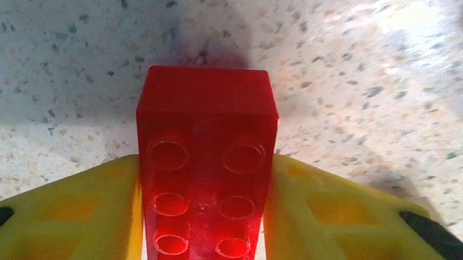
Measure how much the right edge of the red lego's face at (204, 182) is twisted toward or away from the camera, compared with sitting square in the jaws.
1° toward the camera
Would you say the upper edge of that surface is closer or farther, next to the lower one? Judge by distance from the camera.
closer
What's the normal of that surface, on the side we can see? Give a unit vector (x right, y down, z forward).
x=0.05, y=0.57, z=-0.82
